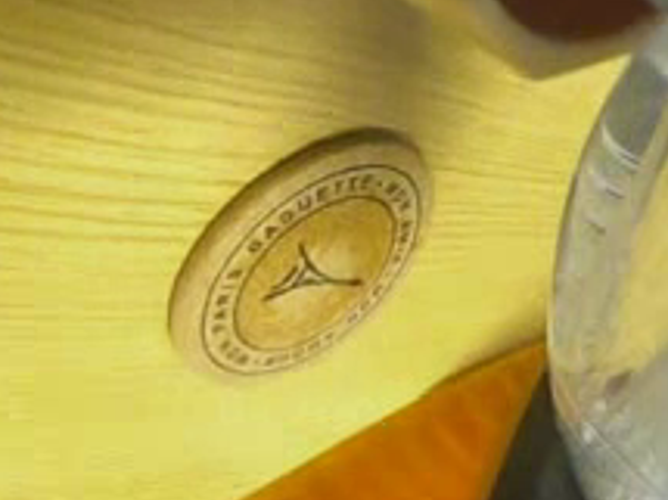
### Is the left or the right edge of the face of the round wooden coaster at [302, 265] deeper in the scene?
right

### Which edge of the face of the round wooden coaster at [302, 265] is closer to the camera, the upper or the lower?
upper

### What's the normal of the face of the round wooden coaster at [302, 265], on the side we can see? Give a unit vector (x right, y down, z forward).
(0.68, 0.55, -0.48)

